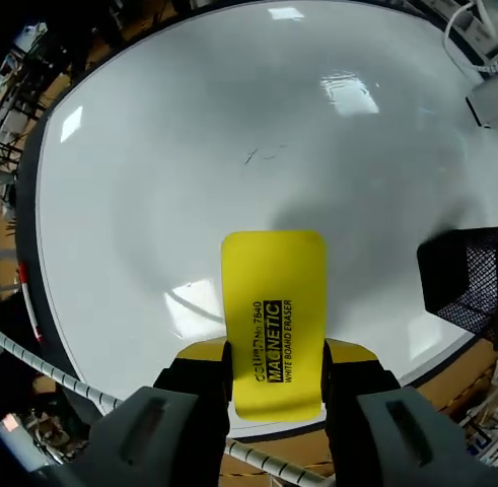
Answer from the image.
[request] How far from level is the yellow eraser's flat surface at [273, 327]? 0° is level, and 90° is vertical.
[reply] 3 degrees
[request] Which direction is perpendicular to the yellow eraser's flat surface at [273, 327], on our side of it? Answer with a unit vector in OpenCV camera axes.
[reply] (-0.14, -0.07, -0.99)
